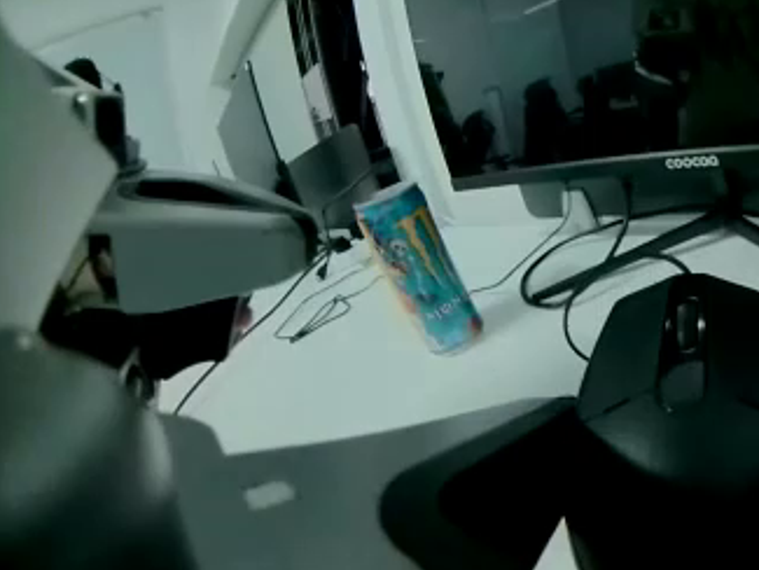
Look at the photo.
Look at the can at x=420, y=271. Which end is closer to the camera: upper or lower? The upper end.
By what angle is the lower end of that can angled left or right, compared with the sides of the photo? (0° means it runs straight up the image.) Right by 28 degrees.
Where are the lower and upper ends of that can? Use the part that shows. x=464, y=347 and x=382, y=190
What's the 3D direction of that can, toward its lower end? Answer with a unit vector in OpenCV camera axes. (0.48, 0.84, 0.27)
